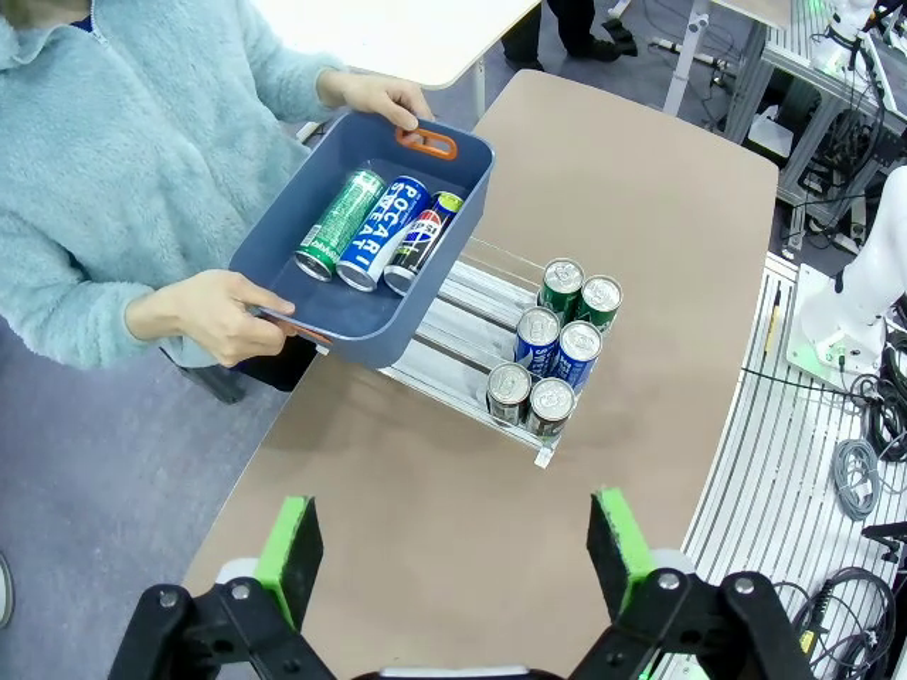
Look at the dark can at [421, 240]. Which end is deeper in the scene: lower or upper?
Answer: Upper.
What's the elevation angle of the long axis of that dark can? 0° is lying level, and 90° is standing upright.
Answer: 1 degree.
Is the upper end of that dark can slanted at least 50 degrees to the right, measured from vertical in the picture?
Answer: No.
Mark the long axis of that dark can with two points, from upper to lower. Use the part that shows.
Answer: [453, 193] and [390, 288]
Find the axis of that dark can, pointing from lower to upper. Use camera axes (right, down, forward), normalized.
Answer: [0.45, -0.82, 0.35]
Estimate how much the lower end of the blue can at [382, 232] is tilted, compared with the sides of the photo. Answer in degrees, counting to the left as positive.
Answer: 33
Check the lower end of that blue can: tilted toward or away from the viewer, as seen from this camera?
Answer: Toward.
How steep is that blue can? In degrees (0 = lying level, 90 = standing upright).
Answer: 4 degrees.
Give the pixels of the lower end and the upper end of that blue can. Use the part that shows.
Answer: [349, 285] and [416, 180]
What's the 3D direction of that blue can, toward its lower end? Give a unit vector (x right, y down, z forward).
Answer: [-0.45, 0.85, -0.28]
